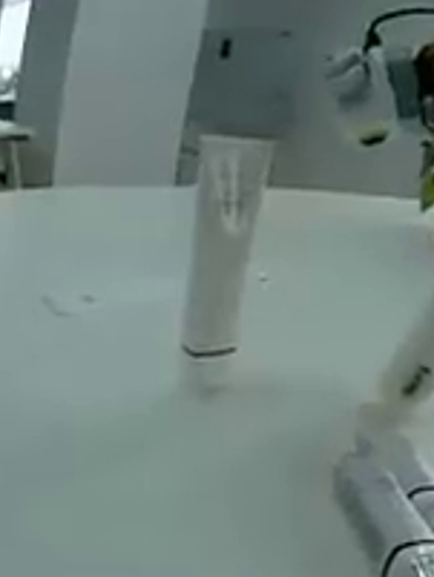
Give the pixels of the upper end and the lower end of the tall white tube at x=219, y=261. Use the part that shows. x=239, y=138 and x=202, y=386
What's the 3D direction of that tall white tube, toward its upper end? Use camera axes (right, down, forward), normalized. x=0.13, y=-0.95, z=-0.27
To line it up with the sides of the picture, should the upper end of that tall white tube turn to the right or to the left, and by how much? Turn it left by 8°.
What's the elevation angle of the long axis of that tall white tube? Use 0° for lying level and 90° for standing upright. 87°.
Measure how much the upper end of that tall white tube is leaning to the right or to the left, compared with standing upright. 0°.
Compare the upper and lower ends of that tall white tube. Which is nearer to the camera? Upper.
